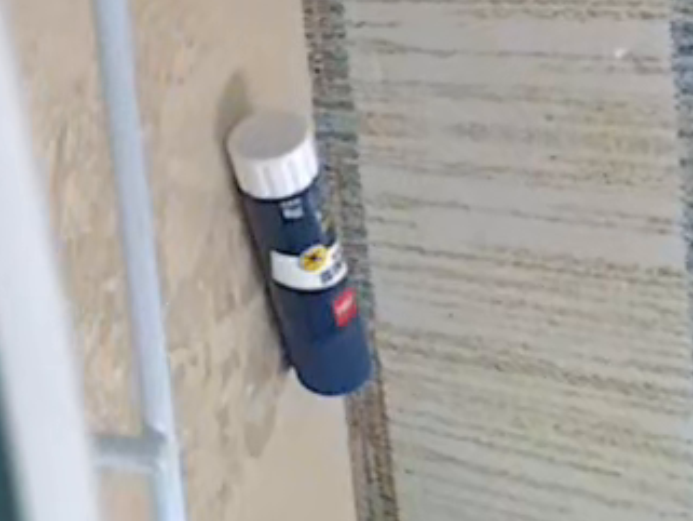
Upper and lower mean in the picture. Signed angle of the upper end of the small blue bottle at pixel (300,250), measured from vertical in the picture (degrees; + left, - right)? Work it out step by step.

Ends: upper (263,112); lower (338,396)
Result: 15

